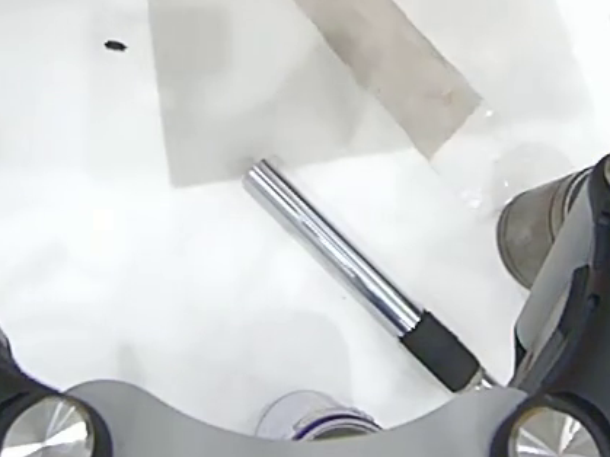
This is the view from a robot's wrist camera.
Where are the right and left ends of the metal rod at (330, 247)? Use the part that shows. (415, 329) and (250, 170)
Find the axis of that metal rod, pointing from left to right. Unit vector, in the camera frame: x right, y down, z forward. (0.74, 0.68, 0.02)
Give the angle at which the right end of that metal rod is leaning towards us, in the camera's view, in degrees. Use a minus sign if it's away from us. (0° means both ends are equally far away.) -4
